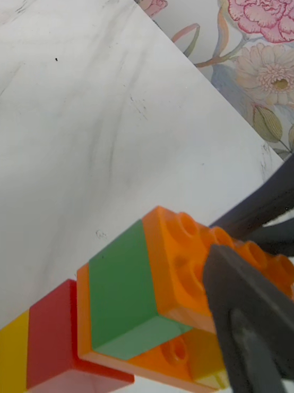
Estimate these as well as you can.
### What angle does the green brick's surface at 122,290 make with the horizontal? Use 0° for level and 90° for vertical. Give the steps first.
Normal (right, down, forward): (-0.77, -0.25, -0.59)
Up: (0.64, -0.51, -0.57)
Result: 88°.

